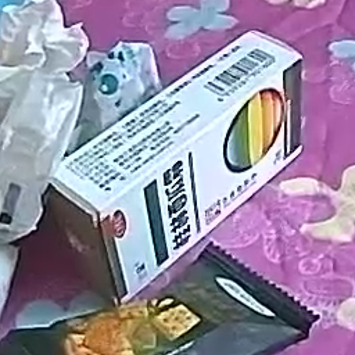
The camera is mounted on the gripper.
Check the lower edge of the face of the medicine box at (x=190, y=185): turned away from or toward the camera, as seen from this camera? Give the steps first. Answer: Normal (right, down, forward): [0.71, 0.43, -0.55]
Result: Away
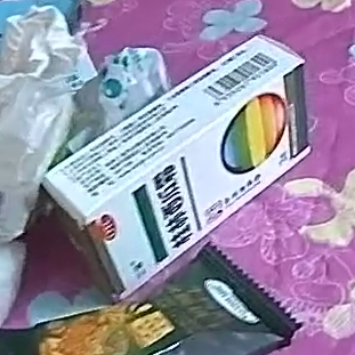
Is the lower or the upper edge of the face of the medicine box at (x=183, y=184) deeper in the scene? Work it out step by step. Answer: Normal (right, down, forward): [0.63, 0.47, -0.62]
Result: Lower
